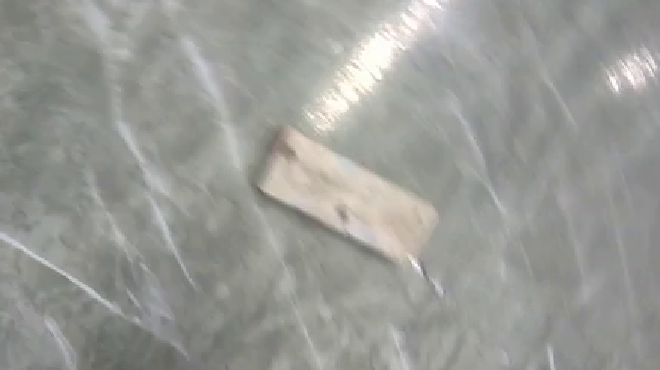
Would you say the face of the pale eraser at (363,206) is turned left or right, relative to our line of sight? right
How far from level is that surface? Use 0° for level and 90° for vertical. 2 deg
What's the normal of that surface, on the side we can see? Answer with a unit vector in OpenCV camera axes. x=0.23, y=0.18, z=-0.96
